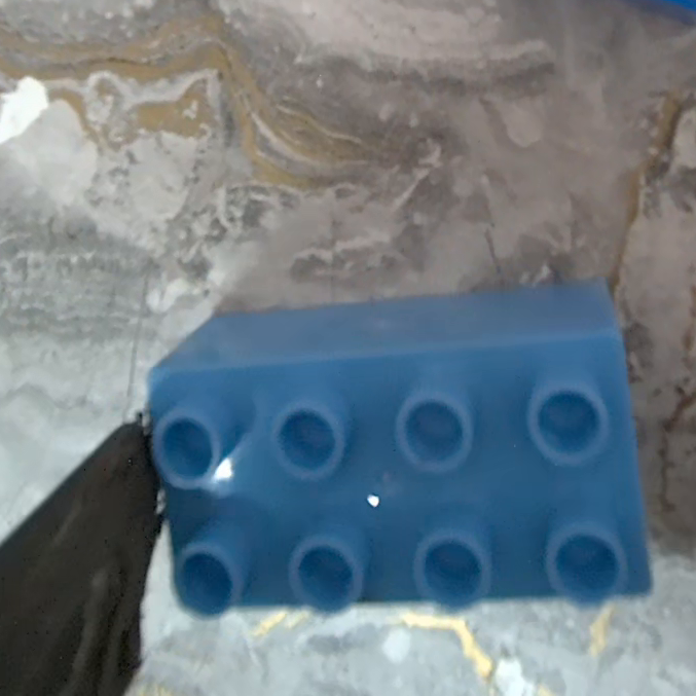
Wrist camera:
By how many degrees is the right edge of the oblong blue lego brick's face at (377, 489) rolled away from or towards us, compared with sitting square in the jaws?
Towards us by 5 degrees
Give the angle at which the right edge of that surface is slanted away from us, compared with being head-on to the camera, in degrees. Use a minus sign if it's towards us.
-12
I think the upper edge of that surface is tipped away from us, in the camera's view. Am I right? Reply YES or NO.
NO
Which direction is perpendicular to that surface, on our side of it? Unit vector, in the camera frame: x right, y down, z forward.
[-0.22, 0.38, -0.90]
